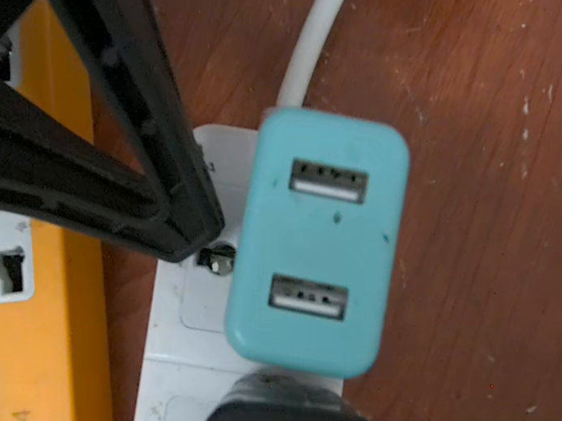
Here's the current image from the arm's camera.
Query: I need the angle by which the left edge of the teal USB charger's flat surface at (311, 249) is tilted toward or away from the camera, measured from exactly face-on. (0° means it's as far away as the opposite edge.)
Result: 4 degrees toward the camera
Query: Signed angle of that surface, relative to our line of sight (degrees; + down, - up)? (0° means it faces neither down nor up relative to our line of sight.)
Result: -7
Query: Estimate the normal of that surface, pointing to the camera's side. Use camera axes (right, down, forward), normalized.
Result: (0.01, -0.19, -0.98)
